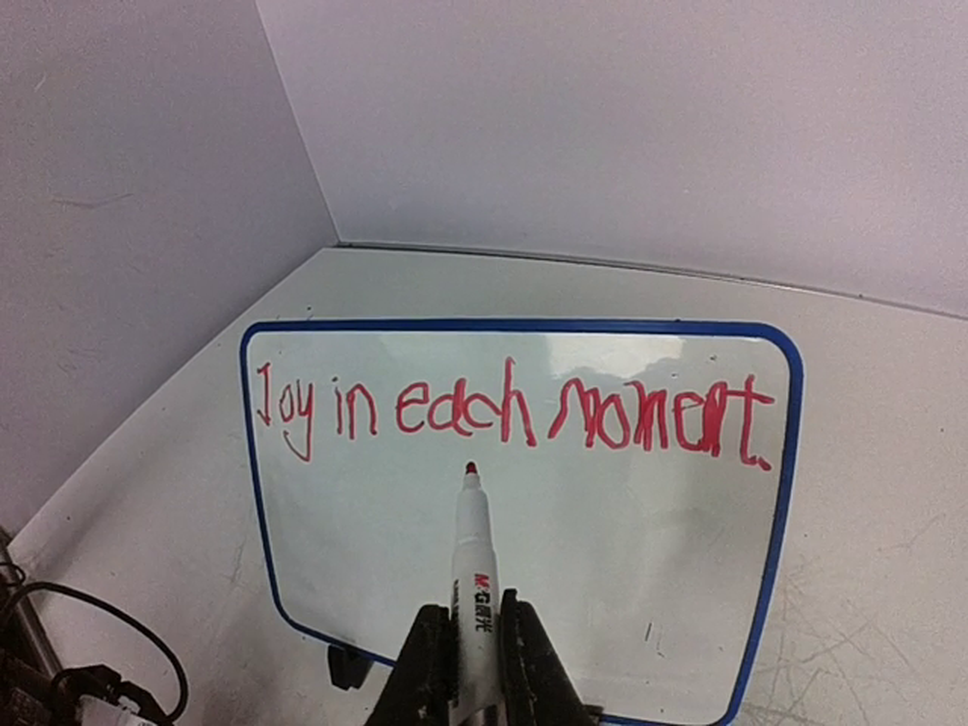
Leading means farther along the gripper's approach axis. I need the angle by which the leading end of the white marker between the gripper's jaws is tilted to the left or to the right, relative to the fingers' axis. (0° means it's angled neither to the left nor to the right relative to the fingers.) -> 1° left.
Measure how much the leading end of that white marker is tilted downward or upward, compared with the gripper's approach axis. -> 9° down.
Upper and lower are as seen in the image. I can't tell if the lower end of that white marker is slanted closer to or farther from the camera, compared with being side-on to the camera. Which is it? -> Closer.
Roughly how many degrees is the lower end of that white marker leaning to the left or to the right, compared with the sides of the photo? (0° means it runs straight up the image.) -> 2° right.
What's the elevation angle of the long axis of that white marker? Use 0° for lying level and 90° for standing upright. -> 20°.
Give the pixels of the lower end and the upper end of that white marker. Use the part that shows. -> (480,725) and (471,463)
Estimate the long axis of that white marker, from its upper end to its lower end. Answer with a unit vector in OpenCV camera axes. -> (0.04, 0.30, -0.95)
